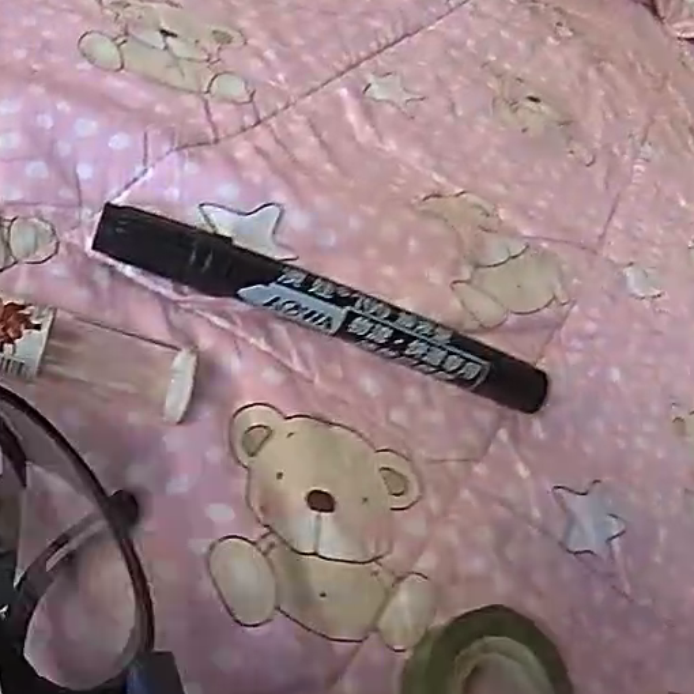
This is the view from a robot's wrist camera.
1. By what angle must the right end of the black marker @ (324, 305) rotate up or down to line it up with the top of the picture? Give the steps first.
Ends: right (545, 399); left (97, 224)
Result: Turn it 21 deg up
